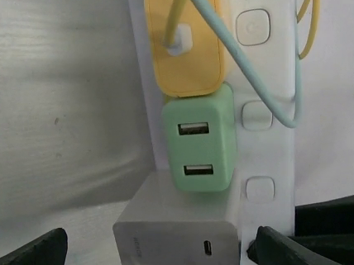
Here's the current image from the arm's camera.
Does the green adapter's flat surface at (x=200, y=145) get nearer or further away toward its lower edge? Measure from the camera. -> further away
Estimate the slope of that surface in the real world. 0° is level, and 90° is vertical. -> 47 degrees
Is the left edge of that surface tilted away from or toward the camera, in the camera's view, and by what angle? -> 8 degrees away from the camera
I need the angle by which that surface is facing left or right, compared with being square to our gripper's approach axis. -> 12 degrees left
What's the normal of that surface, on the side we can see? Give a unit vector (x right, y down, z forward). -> (-0.19, 0.32, -0.93)
